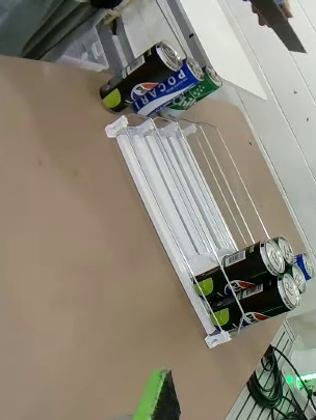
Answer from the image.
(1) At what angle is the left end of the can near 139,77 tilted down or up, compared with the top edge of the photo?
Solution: down by 37°
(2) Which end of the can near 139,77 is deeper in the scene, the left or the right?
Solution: left
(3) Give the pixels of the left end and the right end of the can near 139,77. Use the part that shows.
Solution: 104,105 and 175,50
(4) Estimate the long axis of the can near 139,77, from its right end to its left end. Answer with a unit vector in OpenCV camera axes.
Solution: (-0.71, 0.40, 0.58)
